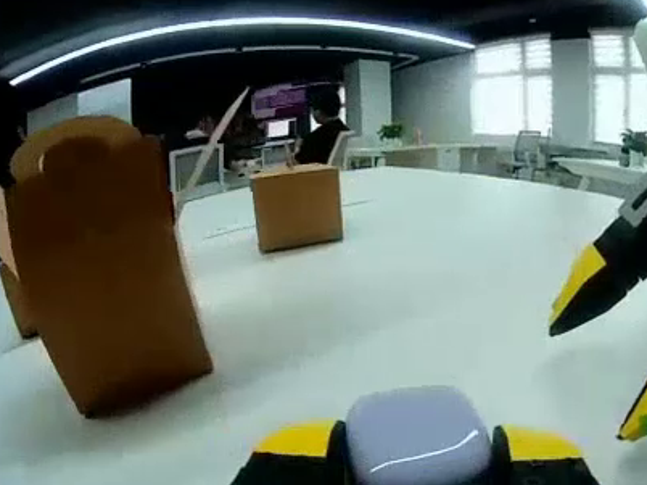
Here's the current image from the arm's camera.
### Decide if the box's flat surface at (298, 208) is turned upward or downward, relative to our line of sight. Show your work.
Normal (right, down, forward): x=0.18, y=0.26, z=-0.95
Result: Down.

